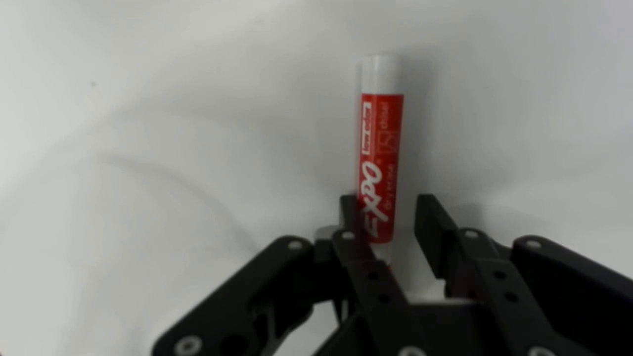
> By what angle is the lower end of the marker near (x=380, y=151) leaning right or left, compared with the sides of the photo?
Left by 1°.
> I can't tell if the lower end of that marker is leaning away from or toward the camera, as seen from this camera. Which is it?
Away.
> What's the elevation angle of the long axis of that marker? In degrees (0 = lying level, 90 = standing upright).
4°.
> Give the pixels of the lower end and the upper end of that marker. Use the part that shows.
(x=378, y=243) and (x=381, y=55)
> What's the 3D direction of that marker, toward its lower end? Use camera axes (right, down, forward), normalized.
x=0.02, y=0.98, z=0.22
